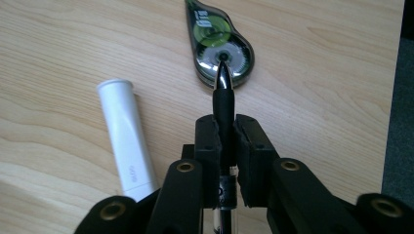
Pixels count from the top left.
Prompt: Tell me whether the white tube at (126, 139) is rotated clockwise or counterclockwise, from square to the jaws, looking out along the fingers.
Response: CCW

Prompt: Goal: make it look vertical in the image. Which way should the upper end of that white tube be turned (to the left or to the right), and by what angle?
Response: turn it 14 degrees right

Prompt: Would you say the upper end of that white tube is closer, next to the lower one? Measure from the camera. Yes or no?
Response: no

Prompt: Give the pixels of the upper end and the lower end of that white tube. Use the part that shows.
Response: (112, 79) and (141, 199)

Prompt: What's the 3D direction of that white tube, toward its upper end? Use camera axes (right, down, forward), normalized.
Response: (-0.31, -0.92, 0.22)

